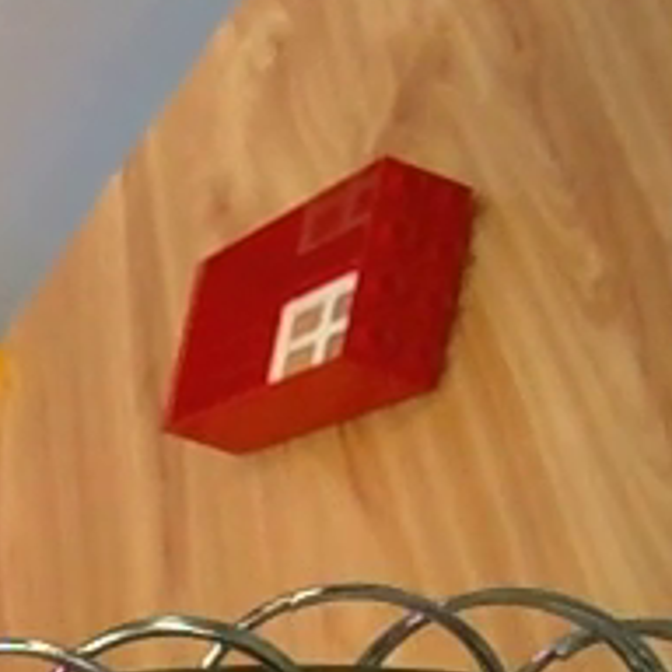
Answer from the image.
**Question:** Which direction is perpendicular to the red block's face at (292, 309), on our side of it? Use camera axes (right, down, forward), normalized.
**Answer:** x=-0.80, y=-0.28, z=-0.53

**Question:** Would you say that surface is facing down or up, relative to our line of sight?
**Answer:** Up

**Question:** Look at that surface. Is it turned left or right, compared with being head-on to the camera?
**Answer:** Left

